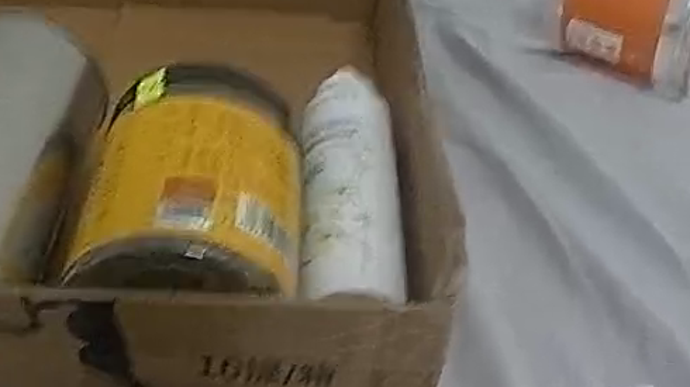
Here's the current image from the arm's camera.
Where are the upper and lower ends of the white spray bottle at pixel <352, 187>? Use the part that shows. <345, 67> and <359, 306>
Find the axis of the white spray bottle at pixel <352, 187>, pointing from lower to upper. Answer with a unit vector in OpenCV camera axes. (-0.03, -0.59, 0.81)
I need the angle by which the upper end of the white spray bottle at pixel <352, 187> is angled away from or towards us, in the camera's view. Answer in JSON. {"direction": "away", "degrees": 56}
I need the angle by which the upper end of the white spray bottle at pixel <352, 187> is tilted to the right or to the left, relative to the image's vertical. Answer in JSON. {"direction": "left", "degrees": 3}
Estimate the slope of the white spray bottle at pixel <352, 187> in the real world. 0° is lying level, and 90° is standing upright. 1 degree.
